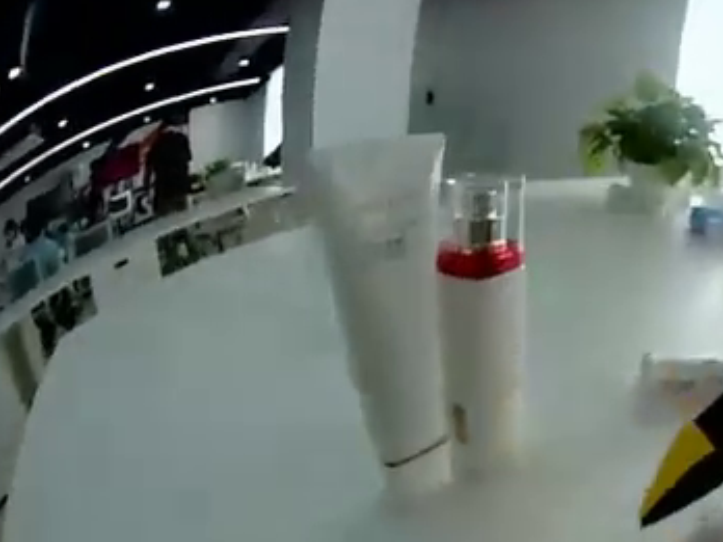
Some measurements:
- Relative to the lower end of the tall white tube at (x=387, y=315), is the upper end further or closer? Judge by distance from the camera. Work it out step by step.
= Ends: upper (x=374, y=138); lower (x=423, y=491)
Axis, lower to upper (right, down, forward): x=-0.15, y=-0.96, z=-0.25
Result: closer
